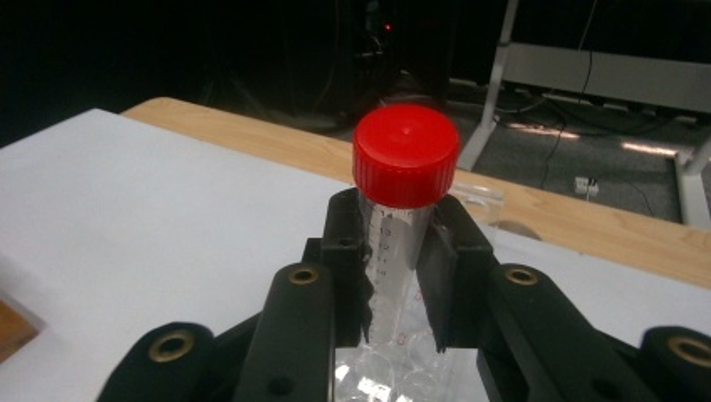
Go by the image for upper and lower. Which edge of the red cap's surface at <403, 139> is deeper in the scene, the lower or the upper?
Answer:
Upper.
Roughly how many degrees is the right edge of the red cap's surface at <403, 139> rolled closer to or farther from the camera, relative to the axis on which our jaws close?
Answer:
2° closer.
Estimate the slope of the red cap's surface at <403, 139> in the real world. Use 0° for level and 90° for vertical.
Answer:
11°.
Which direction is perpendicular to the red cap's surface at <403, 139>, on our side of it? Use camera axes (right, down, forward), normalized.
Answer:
x=-0.03, y=-0.63, z=-0.78
